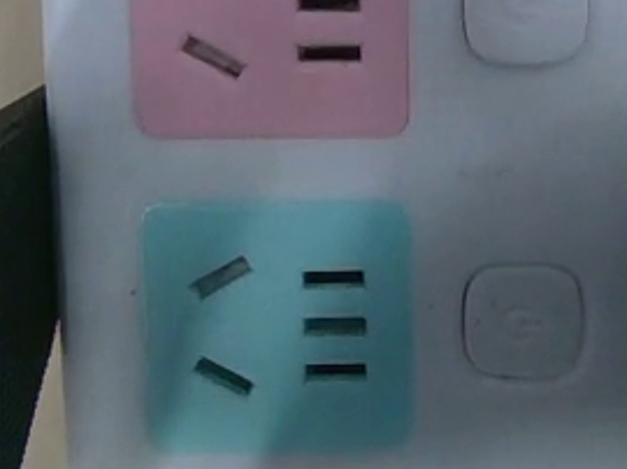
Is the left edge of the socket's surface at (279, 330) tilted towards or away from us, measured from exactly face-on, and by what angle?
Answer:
9 degrees away from us
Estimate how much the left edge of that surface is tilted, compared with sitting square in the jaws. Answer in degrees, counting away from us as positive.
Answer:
0
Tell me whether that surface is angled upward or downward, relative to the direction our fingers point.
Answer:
upward
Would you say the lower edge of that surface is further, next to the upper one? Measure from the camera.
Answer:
yes
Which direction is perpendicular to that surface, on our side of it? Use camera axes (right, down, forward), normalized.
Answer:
[-0.11, 0.43, -0.90]
